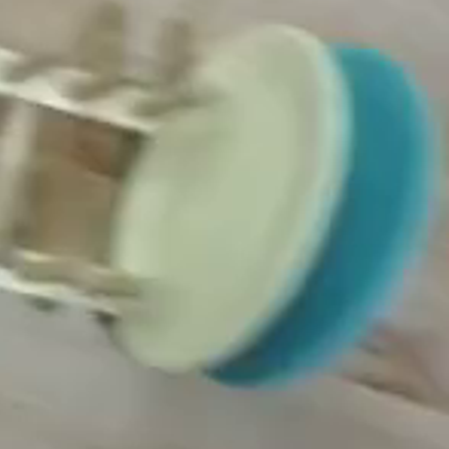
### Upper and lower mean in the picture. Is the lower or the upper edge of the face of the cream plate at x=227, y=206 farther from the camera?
the upper edge

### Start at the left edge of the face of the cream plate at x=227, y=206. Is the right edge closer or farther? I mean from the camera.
closer

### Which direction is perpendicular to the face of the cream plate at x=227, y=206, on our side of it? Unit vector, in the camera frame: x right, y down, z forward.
(-0.82, -0.28, -0.51)

